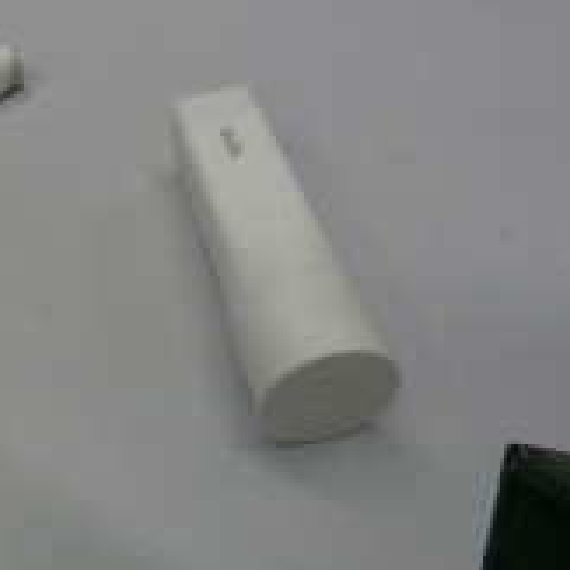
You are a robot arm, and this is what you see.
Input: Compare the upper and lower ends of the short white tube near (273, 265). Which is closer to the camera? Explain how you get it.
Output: Ends: upper (200, 90); lower (344, 436)
Axis, lower to upper (right, down, forward): (-0.29, -0.69, 0.67)
Result: Lower.
